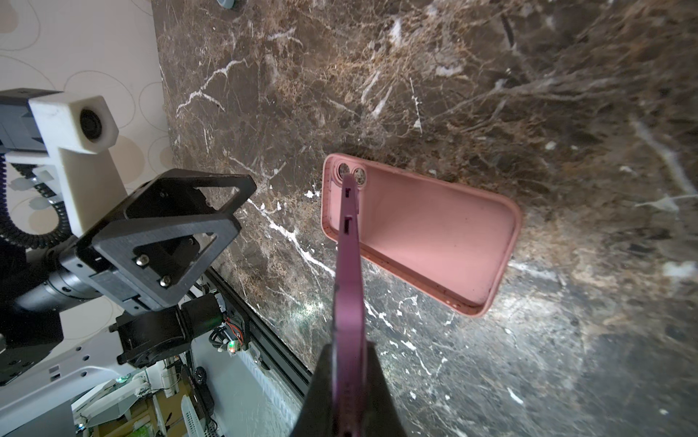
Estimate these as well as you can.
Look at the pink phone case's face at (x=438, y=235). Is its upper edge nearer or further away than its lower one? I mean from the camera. nearer
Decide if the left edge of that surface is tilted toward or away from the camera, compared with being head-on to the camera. away from the camera
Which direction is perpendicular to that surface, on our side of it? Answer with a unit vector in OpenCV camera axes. x=-0.66, y=0.18, z=-0.73
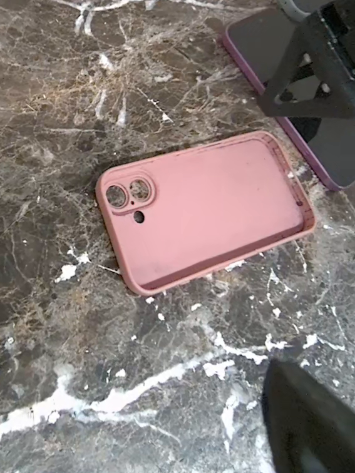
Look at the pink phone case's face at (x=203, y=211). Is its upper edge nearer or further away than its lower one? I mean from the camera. further away
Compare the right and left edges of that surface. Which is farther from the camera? the right edge
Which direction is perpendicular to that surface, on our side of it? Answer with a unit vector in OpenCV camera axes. x=0.48, y=-0.25, z=-0.84
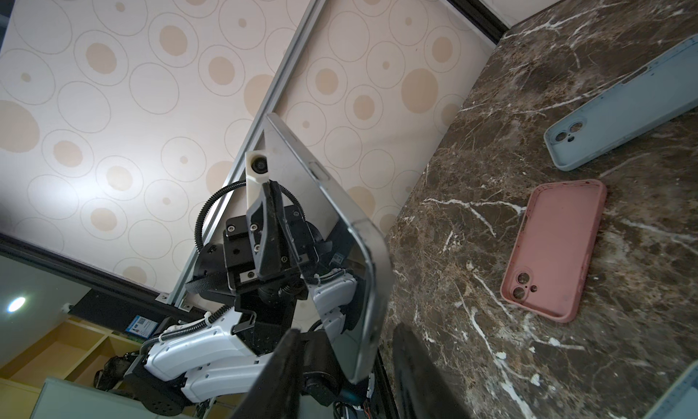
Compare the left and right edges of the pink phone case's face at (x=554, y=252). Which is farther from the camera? the left edge
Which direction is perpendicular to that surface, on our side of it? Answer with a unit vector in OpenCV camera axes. x=-0.85, y=-0.46, z=-0.25
